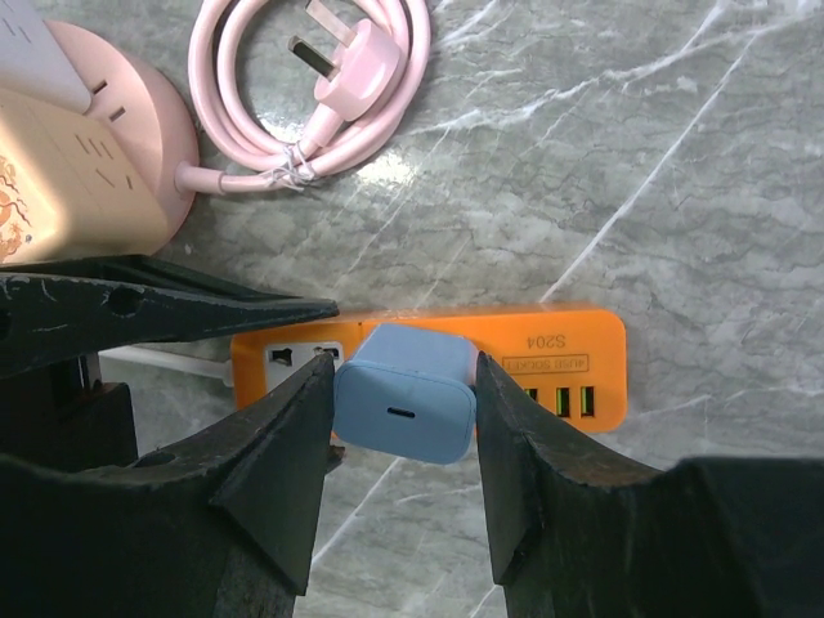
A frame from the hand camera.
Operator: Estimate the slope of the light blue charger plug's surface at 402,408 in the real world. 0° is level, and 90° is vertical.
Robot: 8°.
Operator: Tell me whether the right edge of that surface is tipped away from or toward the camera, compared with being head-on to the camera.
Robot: Toward.
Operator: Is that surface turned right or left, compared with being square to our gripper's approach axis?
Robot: Left.
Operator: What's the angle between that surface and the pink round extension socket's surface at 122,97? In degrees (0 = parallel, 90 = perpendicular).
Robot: 10°.
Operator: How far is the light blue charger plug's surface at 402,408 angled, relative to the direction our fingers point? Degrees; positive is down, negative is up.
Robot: -36
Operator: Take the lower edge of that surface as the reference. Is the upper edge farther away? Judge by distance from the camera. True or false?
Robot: False.
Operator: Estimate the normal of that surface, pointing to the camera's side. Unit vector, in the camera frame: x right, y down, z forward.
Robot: (-0.16, 0.24, -0.96)
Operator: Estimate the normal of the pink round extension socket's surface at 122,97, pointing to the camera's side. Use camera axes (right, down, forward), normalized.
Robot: (-0.05, 0.10, -0.99)
